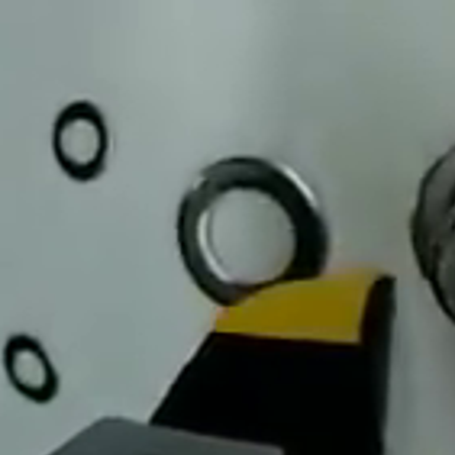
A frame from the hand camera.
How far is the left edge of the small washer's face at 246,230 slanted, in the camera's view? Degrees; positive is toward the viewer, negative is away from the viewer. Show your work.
Normal (right, down, forward): (-0.39, 0.09, -0.91)
Result: -22
